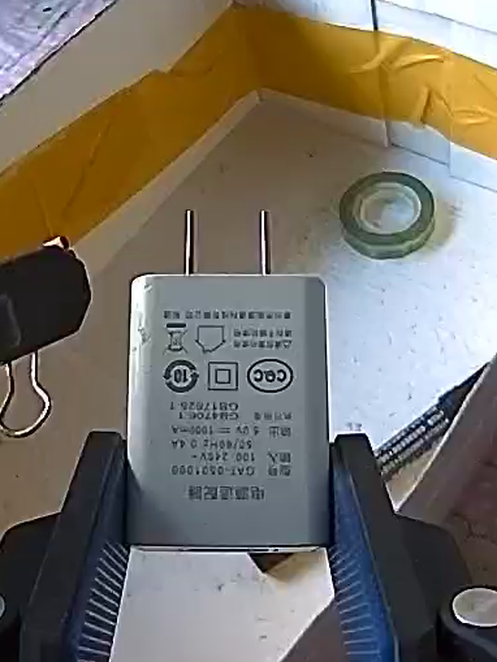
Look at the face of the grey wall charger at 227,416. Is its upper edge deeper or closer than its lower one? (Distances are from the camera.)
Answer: Deeper.
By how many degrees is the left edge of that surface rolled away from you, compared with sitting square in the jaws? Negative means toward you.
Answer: 1
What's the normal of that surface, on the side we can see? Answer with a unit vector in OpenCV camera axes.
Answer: [0.01, -0.27, -0.96]
